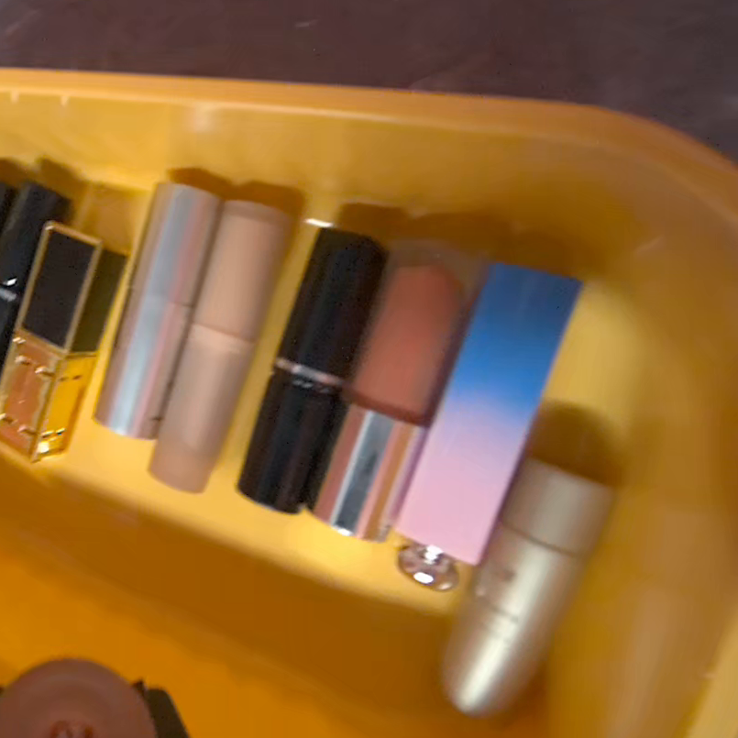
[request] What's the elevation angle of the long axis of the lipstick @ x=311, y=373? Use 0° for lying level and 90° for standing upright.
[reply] 2°.
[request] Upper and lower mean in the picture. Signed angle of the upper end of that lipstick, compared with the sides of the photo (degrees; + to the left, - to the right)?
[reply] -15
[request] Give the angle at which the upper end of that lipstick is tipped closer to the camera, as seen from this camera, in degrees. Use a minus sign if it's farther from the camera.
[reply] 3
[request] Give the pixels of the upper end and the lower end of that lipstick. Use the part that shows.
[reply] x=350, y=231 and x=273, y=509
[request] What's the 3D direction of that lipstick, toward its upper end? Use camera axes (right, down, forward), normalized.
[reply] [0.27, -0.96, -0.02]
